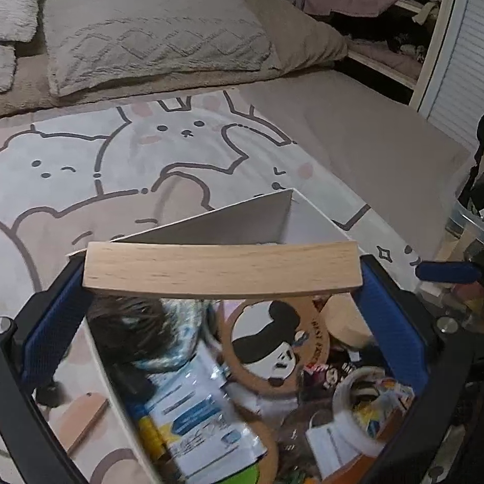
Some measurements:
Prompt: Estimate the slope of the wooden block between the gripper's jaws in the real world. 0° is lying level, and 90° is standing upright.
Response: 9°

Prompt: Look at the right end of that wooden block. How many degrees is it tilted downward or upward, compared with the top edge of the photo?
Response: 1° up

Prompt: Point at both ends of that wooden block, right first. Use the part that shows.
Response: 360,263 and 83,268

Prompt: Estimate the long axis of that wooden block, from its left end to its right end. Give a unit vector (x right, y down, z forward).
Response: x=1.00, y=-0.03, z=0.04

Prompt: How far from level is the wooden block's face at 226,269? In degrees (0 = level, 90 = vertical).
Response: 21°

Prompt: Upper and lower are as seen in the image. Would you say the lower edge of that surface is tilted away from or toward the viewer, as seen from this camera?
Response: Toward

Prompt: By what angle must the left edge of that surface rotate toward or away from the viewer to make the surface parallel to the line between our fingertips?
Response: Turn it 3° toward the viewer

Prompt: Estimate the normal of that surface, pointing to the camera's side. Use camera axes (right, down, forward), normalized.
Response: x=0.03, y=-0.35, z=-0.94

